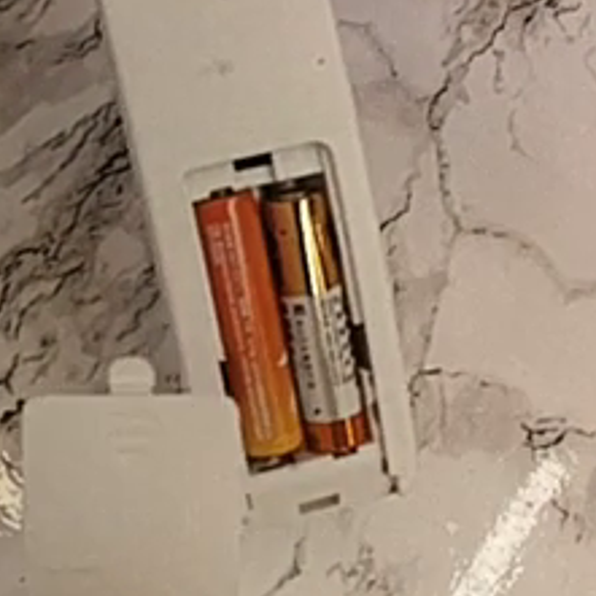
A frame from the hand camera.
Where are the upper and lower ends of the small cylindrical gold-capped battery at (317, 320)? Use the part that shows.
(290, 188) and (342, 454)

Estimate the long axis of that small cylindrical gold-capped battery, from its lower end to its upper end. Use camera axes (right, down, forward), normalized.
(-0.20, -0.96, -0.20)

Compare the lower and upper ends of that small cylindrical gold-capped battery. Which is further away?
Lower.

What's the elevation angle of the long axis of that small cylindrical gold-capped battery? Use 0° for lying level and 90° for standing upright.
24°.

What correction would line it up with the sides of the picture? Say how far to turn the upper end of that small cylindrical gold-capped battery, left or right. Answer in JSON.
{"turn": "right", "degrees": 11}

